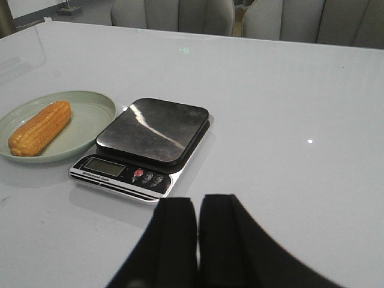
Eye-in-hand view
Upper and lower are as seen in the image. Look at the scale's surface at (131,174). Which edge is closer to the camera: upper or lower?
The lower edge
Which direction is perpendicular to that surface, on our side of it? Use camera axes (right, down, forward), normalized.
[-0.07, -0.71, -0.70]
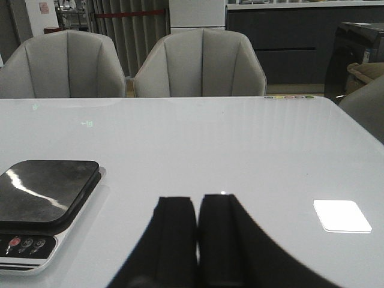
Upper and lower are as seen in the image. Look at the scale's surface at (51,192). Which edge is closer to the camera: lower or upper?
The lower edge
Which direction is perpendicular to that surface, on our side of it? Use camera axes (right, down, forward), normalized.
[-0.01, -0.89, -0.45]
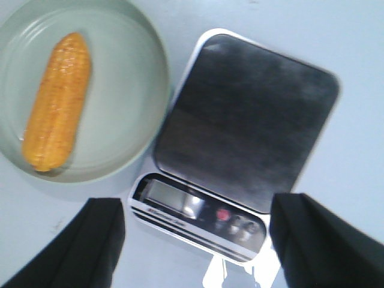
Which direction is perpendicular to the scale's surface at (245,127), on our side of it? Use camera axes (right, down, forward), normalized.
[-0.04, 0.03, -1.00]
